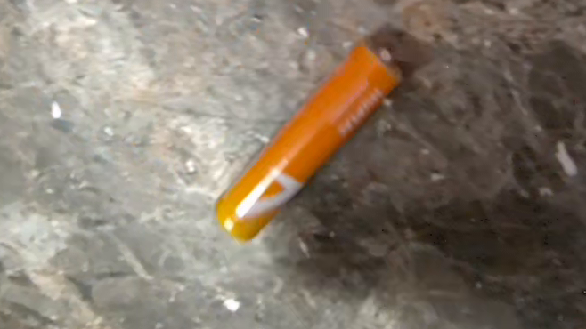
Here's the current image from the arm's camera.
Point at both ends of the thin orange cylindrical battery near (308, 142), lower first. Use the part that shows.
(227, 232) and (385, 57)
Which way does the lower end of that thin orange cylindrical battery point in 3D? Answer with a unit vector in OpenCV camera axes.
[-0.66, 0.67, 0.33]
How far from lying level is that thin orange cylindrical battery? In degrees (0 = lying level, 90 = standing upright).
3°
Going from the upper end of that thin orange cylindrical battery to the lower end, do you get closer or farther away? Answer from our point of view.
farther away
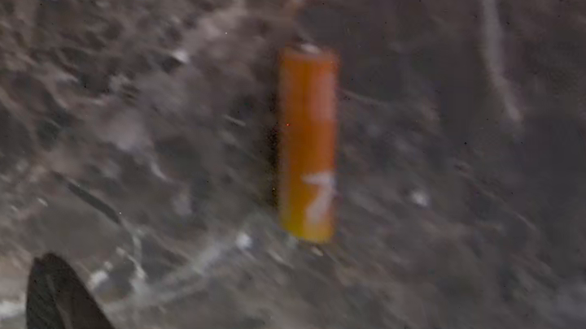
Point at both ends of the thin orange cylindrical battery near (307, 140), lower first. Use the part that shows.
(304, 239) and (310, 45)
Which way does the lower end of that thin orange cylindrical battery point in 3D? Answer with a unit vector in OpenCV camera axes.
[-0.09, 0.90, 0.44]
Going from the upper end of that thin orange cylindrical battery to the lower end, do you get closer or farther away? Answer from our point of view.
farther away
